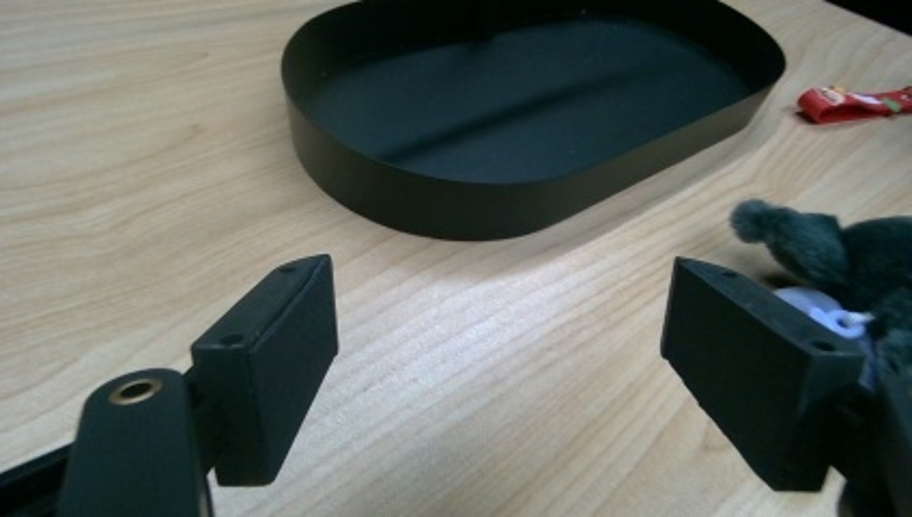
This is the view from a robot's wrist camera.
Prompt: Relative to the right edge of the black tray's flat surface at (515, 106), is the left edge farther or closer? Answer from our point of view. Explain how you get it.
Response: Normal (right, down, forward): x=0.14, y=-0.63, z=-0.76
Result: Closer

